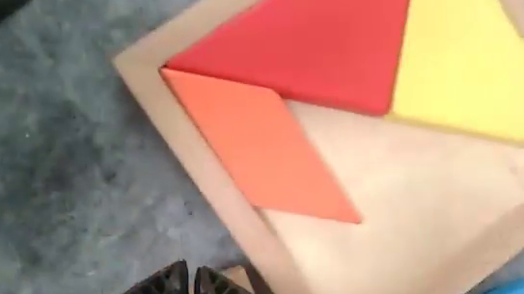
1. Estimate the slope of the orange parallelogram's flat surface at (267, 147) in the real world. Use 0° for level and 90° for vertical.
2°
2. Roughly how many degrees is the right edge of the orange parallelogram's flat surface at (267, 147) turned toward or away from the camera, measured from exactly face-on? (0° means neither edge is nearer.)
14° away from the camera
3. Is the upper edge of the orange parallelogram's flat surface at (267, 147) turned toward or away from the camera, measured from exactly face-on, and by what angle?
5° away from the camera
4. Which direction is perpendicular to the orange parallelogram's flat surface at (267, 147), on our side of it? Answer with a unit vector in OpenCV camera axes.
x=0.22, y=-0.09, z=-0.97
